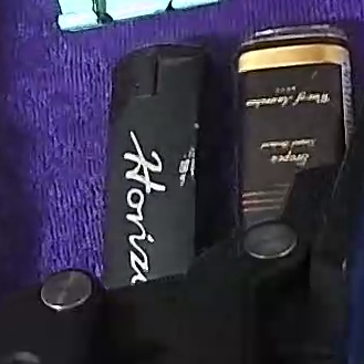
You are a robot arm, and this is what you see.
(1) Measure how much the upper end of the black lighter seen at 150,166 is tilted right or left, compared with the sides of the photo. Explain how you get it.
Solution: Ends: upper 159,39; lower 150,293
Result: 2° right.
